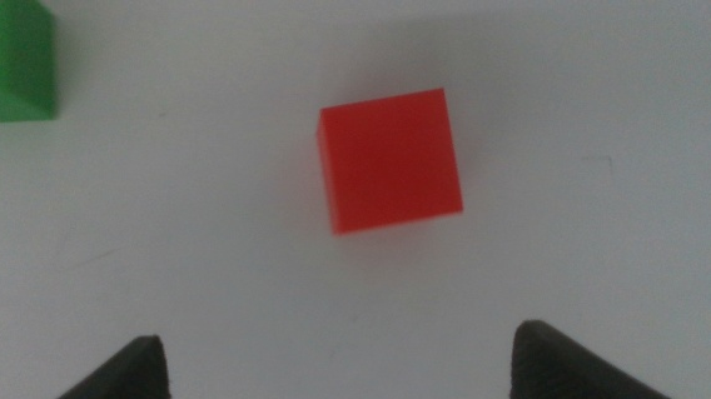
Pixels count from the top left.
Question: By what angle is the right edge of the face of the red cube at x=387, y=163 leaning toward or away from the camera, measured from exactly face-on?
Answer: away by 6 degrees

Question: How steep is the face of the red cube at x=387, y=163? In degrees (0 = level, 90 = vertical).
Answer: 8 degrees

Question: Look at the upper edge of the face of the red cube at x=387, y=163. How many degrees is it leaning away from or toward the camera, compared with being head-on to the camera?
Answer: away by 5 degrees

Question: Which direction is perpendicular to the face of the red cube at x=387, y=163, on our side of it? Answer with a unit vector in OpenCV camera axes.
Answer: (0.06, -0.02, -1.00)

